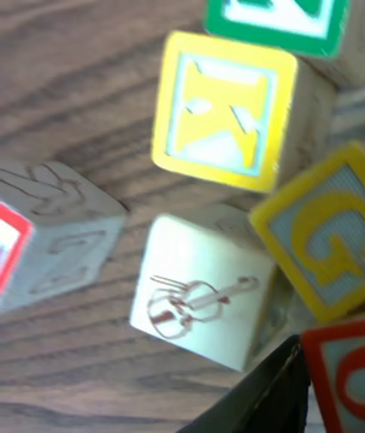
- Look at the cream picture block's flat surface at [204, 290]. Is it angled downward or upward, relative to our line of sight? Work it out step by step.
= Normal (right, down, forward): (-0.54, 0.13, -0.83)
Result: down
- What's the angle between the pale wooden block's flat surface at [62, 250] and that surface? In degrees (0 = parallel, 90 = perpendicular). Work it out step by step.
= Normal (right, down, forward): (0.72, 0.56, -0.41)
Other normal: (-0.54, 0.13, -0.83)
Result: 88°
